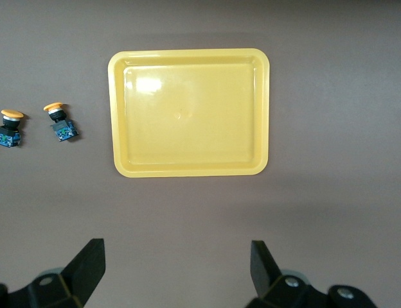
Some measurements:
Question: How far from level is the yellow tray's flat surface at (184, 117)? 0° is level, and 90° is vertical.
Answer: 1 degree.

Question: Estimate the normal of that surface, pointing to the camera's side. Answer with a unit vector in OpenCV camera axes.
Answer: [0.02, 0.15, -0.99]

